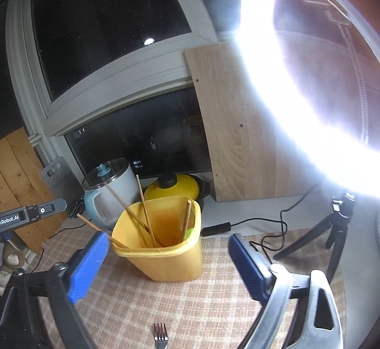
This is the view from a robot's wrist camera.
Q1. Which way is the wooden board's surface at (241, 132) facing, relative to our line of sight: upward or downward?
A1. Down.

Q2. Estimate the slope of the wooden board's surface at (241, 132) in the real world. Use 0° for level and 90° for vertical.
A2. 82 degrees.

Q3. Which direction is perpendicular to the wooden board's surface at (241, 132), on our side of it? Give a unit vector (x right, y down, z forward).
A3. x=-0.19, y=0.41, z=-0.89

